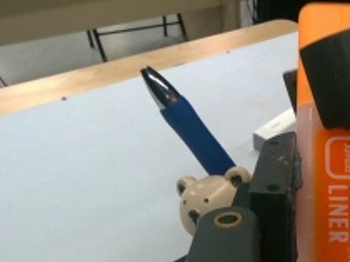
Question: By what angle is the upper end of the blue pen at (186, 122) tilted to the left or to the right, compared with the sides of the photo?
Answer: 38° to the left

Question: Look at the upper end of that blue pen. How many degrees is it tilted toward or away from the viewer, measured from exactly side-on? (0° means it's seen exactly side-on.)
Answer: 7° toward the viewer

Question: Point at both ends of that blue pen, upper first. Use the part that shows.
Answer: (144, 68) and (225, 172)

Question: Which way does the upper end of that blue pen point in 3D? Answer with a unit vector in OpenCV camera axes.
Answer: x=-0.60, y=-0.79, z=-0.12

